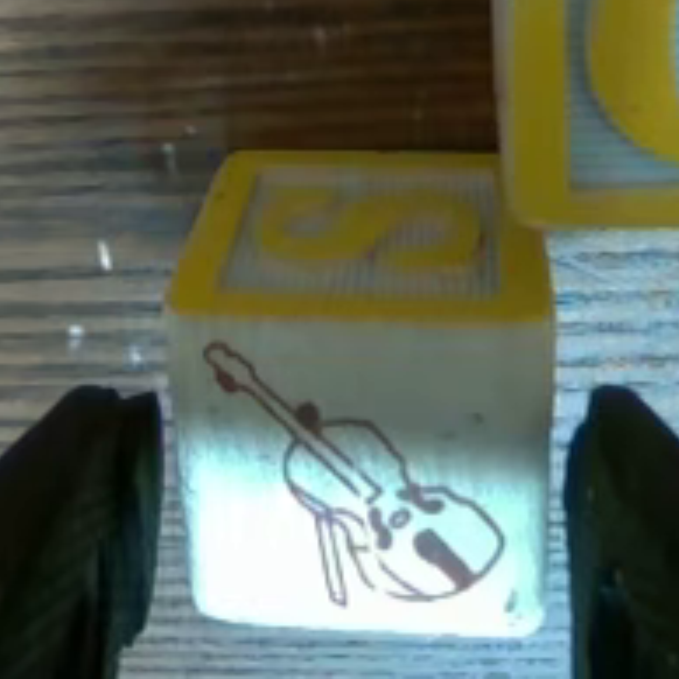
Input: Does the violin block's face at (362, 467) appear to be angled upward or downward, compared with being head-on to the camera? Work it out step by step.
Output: Normal (right, down, forward): (-0.09, 0.52, -0.85)
Result: Downward.
